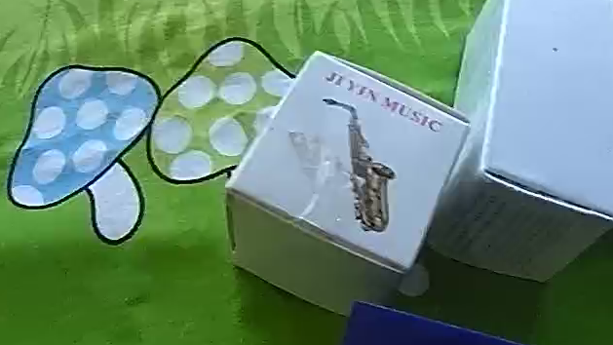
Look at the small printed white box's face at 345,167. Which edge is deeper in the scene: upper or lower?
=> the upper edge
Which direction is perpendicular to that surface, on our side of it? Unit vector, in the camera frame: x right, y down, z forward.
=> (0.08, -0.46, -0.88)
